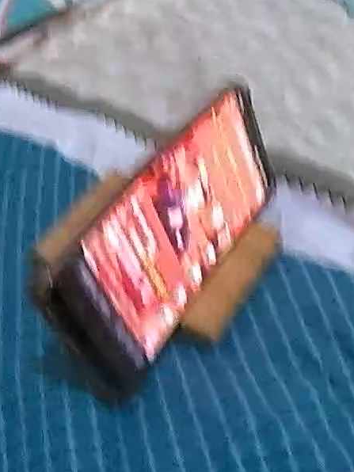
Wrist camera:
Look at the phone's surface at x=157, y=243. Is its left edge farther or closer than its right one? Closer.
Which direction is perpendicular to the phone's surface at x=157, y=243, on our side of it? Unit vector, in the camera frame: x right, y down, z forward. [0.75, 0.05, -0.66]
